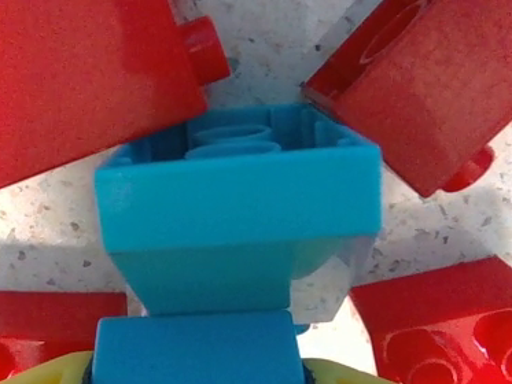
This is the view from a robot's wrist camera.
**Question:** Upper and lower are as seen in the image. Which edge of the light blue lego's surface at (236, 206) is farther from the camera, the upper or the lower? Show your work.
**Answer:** Normal (right, down, forward): (0.05, 0.20, -0.98)
Result: lower

